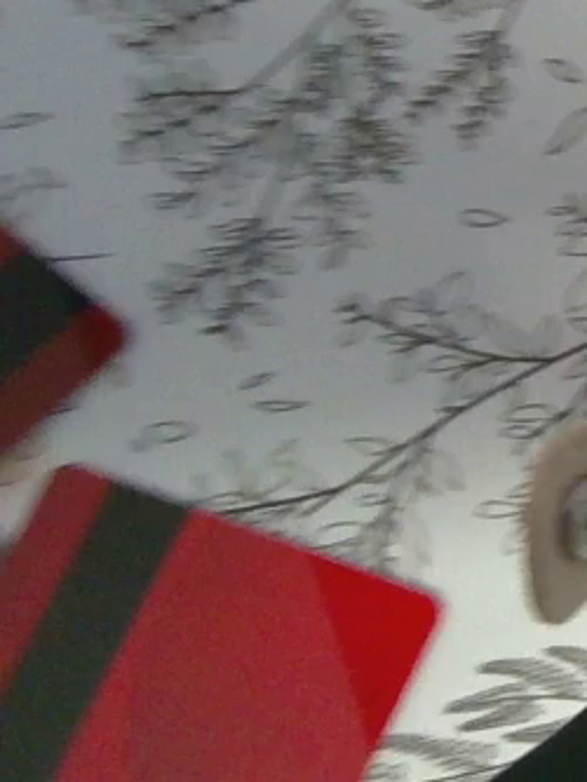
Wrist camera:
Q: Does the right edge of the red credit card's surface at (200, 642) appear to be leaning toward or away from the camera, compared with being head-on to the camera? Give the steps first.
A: Normal (right, down, forward): (-0.40, 0.17, -0.90)
Result: toward the camera
